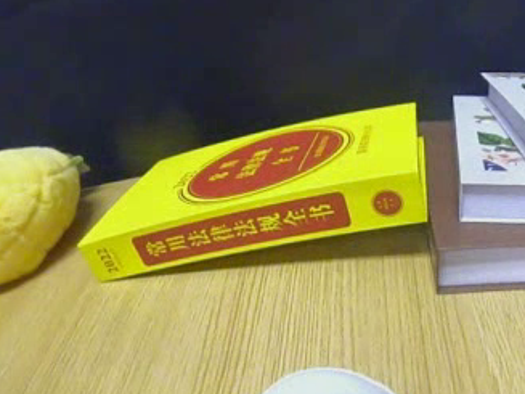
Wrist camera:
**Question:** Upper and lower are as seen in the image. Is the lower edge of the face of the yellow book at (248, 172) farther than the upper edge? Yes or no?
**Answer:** no

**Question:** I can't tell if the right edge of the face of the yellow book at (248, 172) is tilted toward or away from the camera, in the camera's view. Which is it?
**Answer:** toward the camera

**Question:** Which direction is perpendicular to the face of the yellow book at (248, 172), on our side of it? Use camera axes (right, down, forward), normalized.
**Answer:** [-0.33, -0.86, -0.40]

